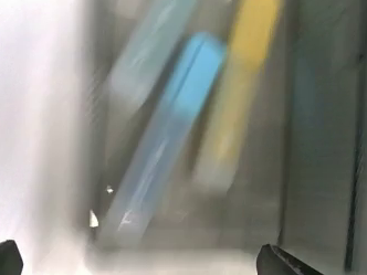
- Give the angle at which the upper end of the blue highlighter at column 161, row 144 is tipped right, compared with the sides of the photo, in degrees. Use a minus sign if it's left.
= 24
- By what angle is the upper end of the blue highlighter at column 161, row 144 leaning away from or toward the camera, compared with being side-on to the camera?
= 7° toward the camera.
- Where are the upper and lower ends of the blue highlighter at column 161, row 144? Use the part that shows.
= column 209, row 35 and column 116, row 247
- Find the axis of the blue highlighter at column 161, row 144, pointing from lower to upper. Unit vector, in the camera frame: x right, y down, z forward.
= [0.41, -0.91, -0.09]
